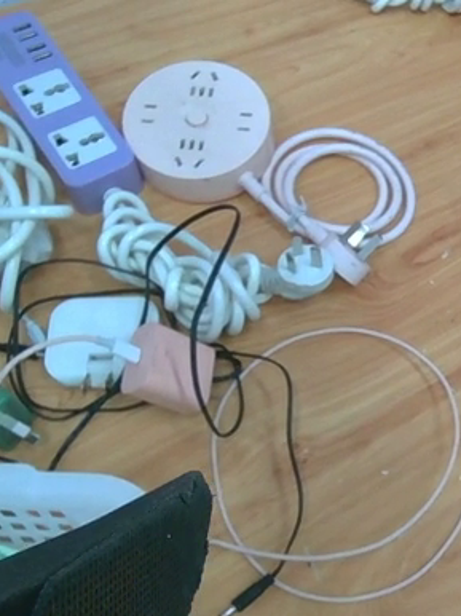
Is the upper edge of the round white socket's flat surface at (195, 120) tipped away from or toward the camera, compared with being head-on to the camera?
Away

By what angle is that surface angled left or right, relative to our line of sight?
Left by 12 deg

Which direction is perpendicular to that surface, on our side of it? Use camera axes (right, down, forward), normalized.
(-0.15, -0.42, -0.89)

